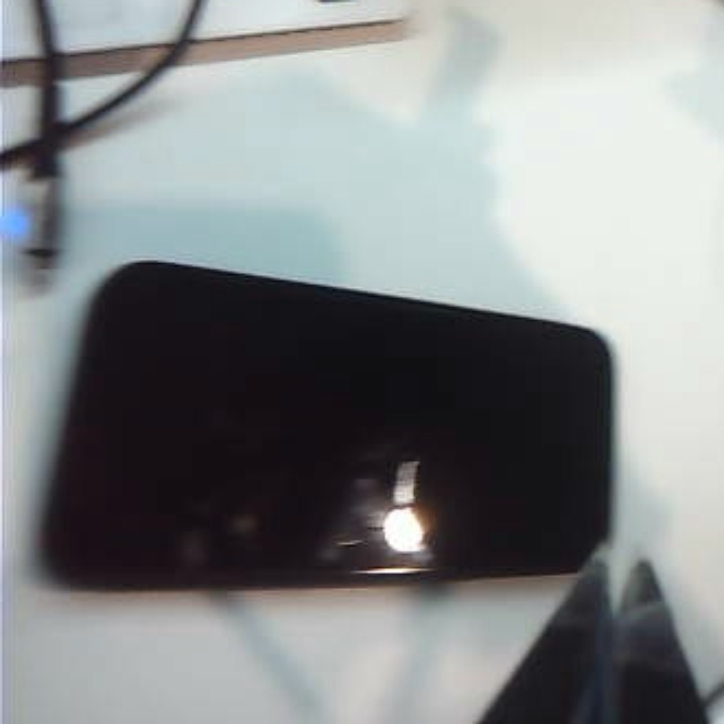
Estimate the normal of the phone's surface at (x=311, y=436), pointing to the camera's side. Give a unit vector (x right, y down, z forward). x=0.39, y=-0.18, z=-0.90
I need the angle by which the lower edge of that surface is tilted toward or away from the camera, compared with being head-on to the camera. toward the camera by 7°
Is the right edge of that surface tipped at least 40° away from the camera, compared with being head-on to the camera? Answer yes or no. no
